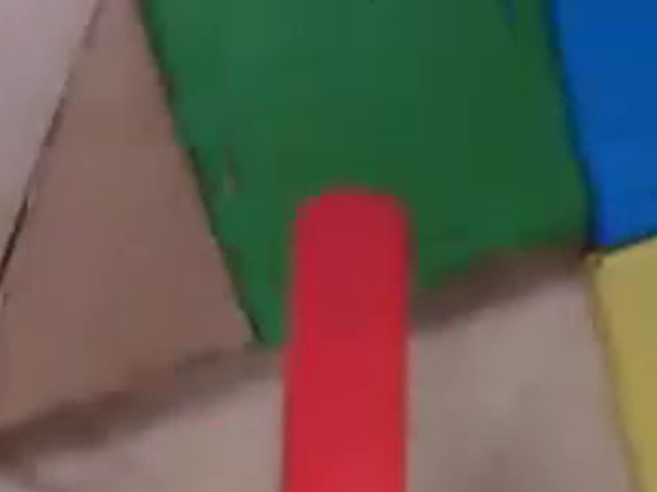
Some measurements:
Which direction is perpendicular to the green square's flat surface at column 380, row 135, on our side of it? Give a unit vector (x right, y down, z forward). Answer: x=0.02, y=0.23, z=-0.97
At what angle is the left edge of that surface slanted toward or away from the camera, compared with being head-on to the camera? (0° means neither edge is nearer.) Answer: Toward by 3°
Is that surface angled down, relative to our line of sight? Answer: Yes
